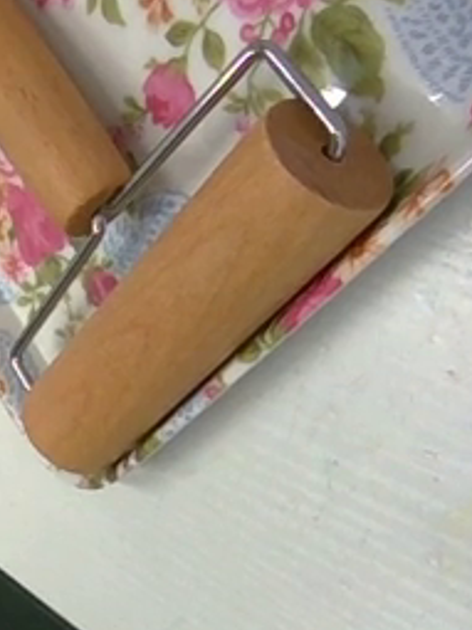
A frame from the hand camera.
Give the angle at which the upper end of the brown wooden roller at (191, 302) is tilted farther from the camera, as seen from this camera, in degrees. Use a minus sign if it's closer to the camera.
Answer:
-38
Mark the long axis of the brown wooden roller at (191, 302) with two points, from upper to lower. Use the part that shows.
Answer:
(353, 126) and (49, 458)
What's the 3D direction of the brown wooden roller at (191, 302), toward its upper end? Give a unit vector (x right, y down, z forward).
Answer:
(0.56, -0.59, -0.58)
